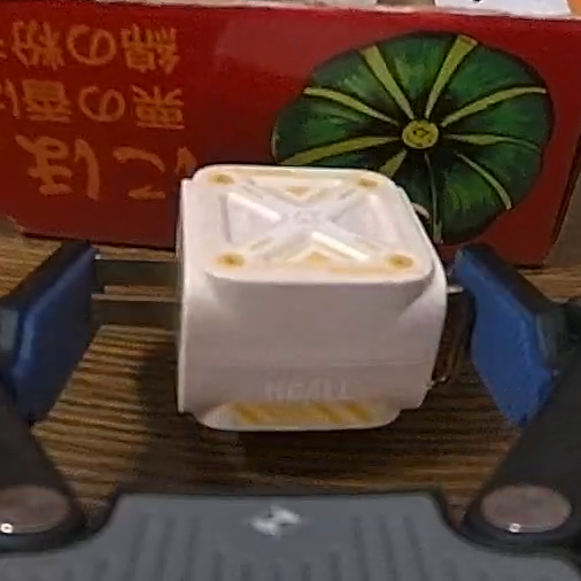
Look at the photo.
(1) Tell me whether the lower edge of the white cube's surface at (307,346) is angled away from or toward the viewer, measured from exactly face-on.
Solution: away
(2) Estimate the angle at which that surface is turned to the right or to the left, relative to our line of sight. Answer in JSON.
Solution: {"direction": "right", "degrees": 5}
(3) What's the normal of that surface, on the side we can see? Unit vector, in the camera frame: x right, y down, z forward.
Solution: x=0.06, y=0.48, z=-0.87
